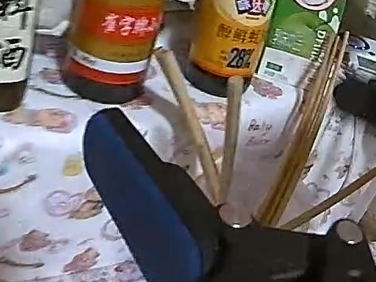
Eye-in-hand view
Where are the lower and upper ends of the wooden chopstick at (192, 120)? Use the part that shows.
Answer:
(218, 197) and (161, 45)
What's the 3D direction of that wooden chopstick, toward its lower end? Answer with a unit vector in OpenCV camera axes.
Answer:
(0.37, 0.84, 0.40)
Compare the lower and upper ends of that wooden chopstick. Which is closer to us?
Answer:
the upper end
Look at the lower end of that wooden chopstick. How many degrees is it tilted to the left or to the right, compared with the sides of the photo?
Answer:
to the right by 21°
